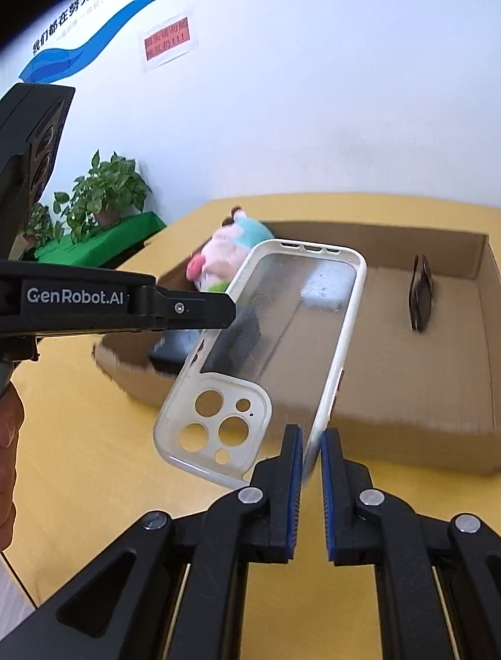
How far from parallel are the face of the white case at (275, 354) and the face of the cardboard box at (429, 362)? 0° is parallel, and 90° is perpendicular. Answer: 14 degrees
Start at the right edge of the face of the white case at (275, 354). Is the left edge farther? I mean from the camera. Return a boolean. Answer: true
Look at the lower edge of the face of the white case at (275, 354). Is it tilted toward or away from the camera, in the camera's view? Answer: toward
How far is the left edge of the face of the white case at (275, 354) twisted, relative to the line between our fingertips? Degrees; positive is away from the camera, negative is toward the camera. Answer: 6
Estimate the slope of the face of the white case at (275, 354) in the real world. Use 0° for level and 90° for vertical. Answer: 15 degrees
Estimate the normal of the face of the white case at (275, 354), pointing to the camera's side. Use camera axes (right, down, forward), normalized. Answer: [-0.26, -0.59, -0.77]
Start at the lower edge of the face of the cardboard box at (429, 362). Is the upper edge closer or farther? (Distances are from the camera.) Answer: farther
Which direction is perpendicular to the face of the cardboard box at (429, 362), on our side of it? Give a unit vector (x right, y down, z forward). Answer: [-0.23, -0.77, -0.60]
